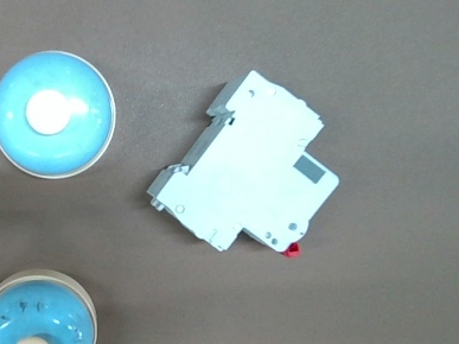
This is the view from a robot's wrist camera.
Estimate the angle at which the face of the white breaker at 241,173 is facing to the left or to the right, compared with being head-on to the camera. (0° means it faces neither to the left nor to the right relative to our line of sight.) 18° to the right.
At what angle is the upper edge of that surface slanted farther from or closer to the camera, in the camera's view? 3° closer to the camera.
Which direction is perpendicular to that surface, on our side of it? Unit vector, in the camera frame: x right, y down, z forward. (0.29, 0.04, -0.96)
